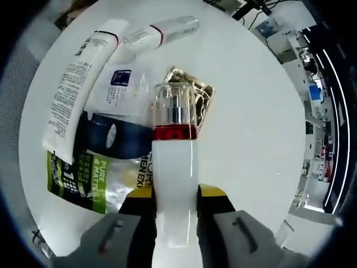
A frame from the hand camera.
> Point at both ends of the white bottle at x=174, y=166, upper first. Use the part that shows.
x=171, y=83 and x=179, y=246
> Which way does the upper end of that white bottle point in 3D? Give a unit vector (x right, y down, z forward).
x=-0.05, y=-0.99, z=0.12
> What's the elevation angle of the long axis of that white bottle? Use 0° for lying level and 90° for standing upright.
6 degrees
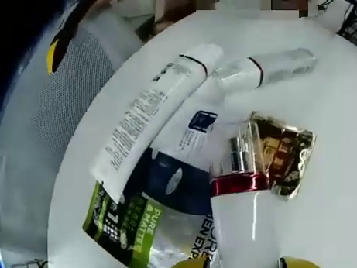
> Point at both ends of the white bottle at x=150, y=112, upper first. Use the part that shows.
x=217, y=44 and x=104, y=196
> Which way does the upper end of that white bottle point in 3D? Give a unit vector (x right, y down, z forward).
x=0.58, y=-0.81, z=0.08
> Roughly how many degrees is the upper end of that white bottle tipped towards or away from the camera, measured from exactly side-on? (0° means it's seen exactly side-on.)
away from the camera by 6 degrees
